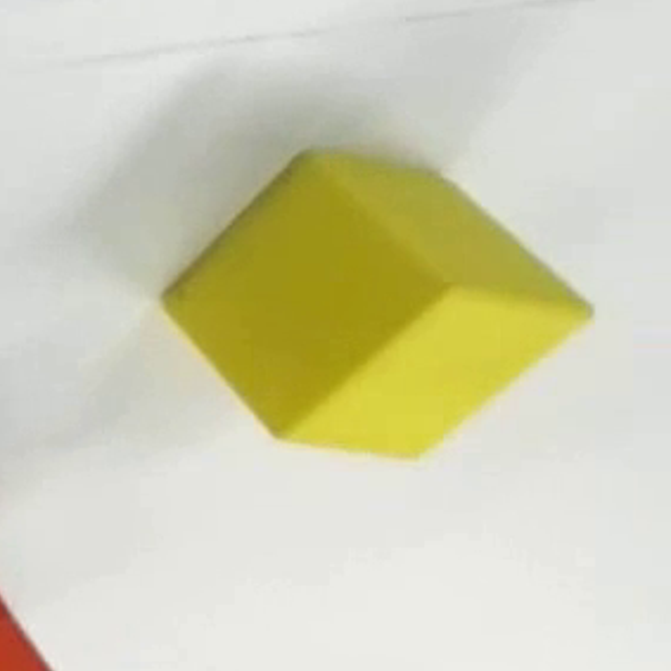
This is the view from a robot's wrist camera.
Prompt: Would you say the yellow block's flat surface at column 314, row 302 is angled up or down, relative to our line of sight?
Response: up

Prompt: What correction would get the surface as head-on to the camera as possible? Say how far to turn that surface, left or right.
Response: turn it 37 degrees right

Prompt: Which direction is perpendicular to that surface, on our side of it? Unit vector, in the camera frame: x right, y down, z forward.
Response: (-0.59, -0.12, -0.80)

